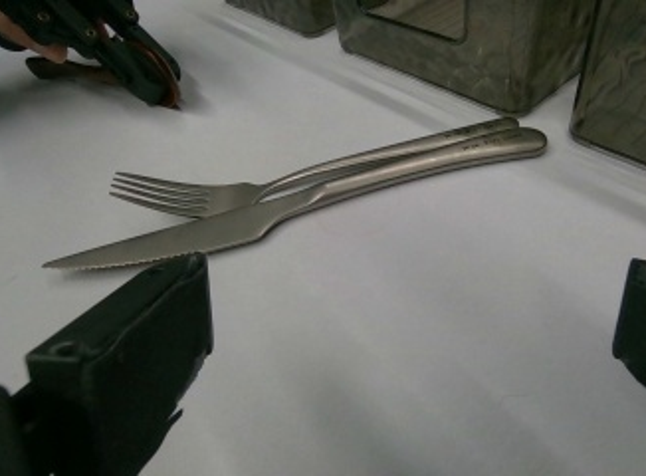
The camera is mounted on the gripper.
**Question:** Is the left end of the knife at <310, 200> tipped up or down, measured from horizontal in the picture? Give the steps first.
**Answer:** Ends: left <50, 281>; right <543, 129>
Result: Down

